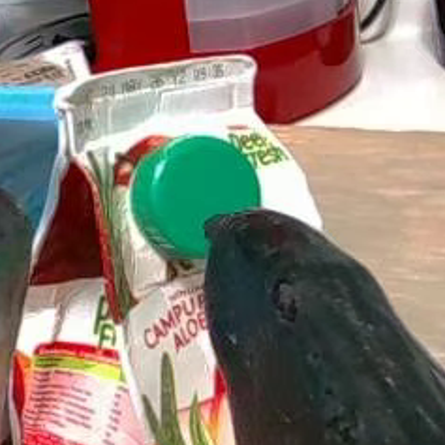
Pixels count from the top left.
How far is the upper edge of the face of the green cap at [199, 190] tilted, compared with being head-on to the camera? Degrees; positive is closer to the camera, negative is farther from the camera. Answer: -2
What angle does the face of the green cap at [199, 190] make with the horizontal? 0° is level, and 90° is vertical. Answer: 70°
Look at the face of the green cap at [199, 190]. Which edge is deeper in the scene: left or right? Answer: The right edge
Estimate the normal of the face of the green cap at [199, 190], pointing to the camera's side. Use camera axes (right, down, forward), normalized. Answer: x=0.55, y=0.01, z=-0.84
